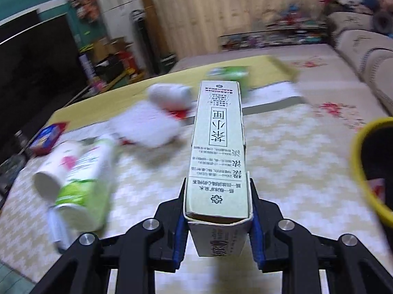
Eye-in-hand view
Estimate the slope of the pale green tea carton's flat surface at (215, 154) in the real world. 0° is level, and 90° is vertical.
10°
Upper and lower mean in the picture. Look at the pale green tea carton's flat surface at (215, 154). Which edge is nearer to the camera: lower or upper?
lower
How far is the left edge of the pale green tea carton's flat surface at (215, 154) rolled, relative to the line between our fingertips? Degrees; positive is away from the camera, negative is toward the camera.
3
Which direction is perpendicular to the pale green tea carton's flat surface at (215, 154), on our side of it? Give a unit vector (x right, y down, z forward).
[-0.12, -0.68, -0.73]
